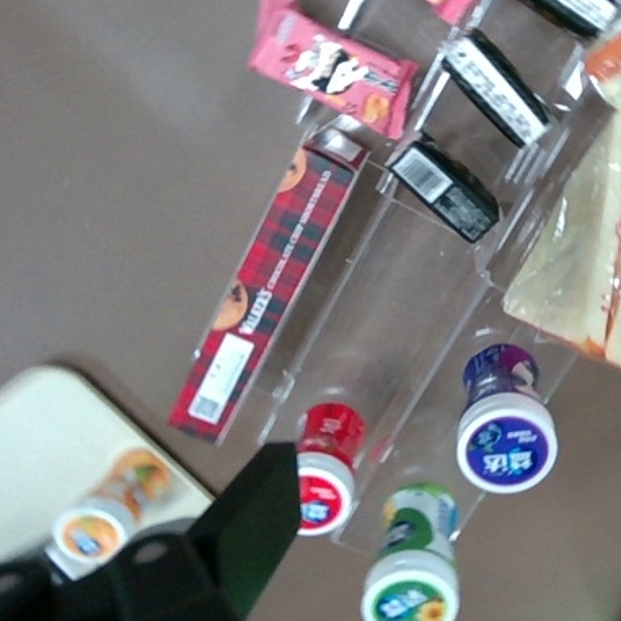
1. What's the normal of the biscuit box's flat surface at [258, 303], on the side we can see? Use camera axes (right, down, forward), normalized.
x=-0.20, y=0.42, z=-0.89
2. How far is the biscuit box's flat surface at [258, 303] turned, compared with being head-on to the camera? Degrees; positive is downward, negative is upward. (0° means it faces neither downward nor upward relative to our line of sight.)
25
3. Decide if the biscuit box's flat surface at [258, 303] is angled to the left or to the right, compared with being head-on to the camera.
to the left
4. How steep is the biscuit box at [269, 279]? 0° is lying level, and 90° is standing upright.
0 degrees
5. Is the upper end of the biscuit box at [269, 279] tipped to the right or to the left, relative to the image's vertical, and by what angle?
to the right by 27 degrees
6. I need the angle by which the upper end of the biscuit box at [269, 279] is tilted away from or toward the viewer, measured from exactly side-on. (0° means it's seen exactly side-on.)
toward the viewer by 28 degrees
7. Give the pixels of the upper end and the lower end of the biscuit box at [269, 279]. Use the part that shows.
[340, 139] and [192, 435]
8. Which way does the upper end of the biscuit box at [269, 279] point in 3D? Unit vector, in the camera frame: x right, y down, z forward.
x=0.39, y=-0.80, z=-0.46
